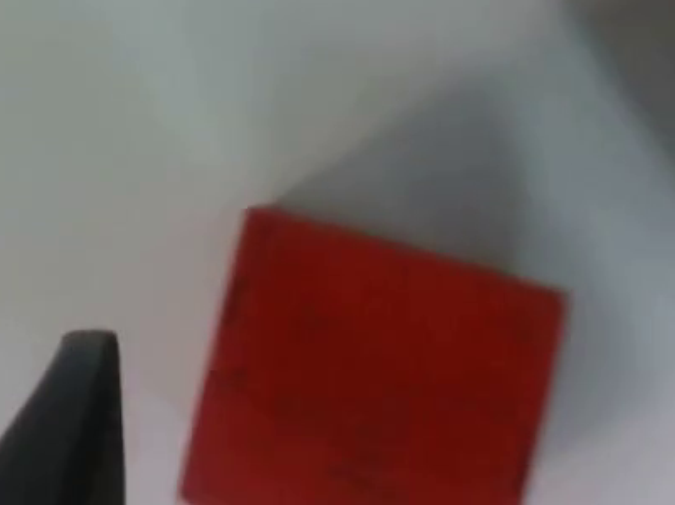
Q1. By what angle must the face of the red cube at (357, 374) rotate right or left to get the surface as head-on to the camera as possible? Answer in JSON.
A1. {"turn": "right", "degrees": 1}

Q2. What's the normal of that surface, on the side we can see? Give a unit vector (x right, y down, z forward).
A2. (-0.04, 0.00, -1.00)

